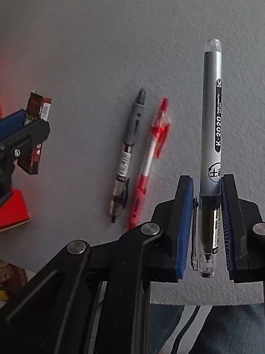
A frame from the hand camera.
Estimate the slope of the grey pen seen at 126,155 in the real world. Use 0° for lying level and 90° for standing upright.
2°
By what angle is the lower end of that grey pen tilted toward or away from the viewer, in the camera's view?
away by 15°
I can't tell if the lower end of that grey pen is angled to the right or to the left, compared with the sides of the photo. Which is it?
left
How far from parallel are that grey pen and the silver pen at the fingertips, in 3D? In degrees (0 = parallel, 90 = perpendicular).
14°
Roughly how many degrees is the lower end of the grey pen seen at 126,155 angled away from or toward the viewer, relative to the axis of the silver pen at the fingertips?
away by 9°
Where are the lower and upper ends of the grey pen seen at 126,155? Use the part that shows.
115,223 and 141,87
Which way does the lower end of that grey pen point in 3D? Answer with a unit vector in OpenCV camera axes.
(-0.19, 0.93, 0.32)
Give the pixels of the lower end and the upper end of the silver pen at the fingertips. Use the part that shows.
206,277 and 213,39
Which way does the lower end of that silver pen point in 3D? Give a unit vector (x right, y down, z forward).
(-0.01, 0.98, 0.17)
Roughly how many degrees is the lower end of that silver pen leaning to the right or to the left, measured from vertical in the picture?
left by 2°
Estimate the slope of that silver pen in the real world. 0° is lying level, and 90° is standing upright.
0°
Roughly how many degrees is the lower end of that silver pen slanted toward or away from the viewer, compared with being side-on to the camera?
away by 7°
